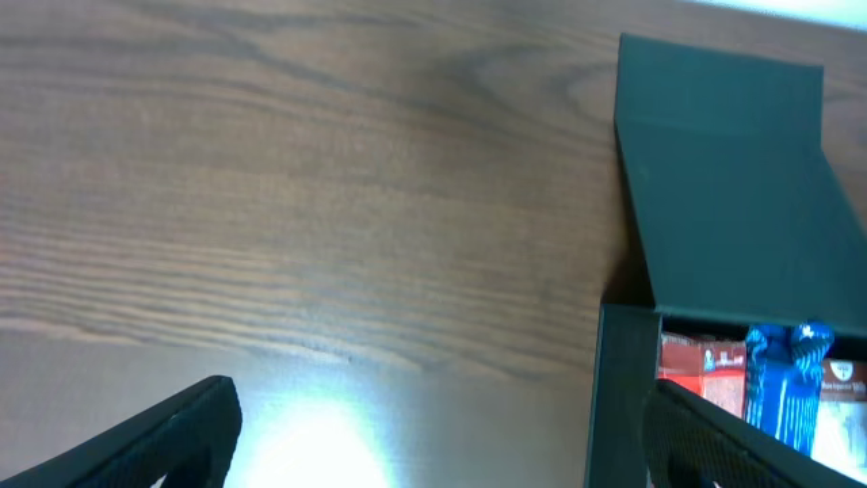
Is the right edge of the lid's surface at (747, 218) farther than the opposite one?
yes
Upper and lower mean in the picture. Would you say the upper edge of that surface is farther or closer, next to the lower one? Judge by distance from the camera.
farther
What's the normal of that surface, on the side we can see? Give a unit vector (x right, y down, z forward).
x=0.14, y=-0.51, z=-0.85
